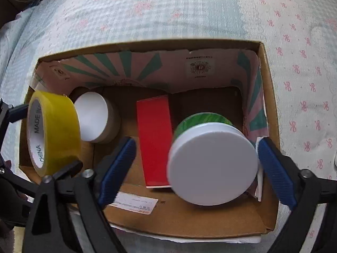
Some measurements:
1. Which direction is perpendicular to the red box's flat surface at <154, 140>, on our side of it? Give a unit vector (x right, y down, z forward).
(-0.29, -0.14, -0.95)
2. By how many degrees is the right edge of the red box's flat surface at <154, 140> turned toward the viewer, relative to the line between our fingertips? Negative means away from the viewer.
8
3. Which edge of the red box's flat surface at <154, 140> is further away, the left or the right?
the left edge
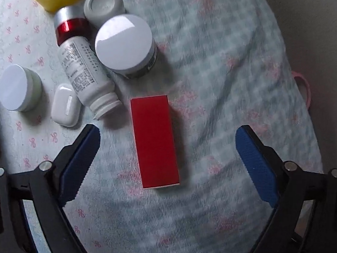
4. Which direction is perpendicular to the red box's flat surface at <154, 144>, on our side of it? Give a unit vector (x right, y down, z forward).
(0.08, 0.02, -1.00)
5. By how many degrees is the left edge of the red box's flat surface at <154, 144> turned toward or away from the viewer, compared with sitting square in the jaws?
4 deg toward the viewer
